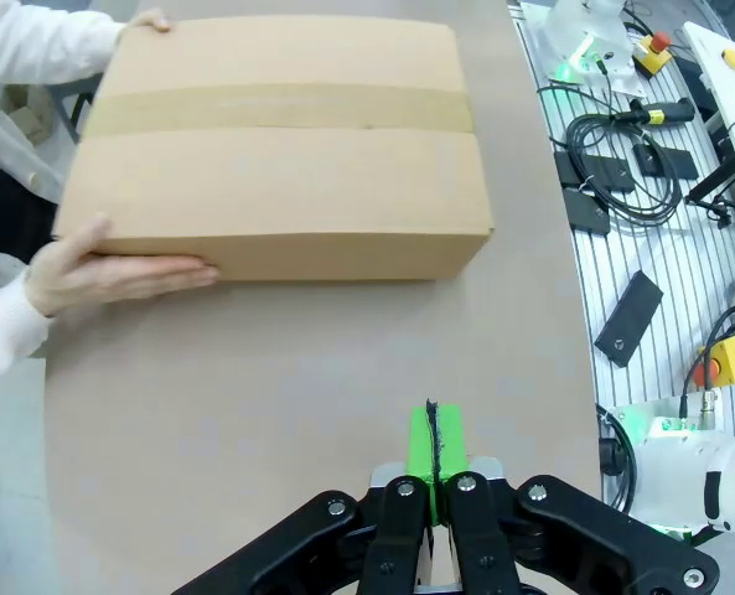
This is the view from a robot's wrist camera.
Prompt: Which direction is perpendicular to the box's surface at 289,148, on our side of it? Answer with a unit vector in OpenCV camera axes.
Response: x=0.09, y=-0.26, z=-0.96

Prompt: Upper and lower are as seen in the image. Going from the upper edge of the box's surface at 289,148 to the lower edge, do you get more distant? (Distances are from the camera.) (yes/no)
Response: No

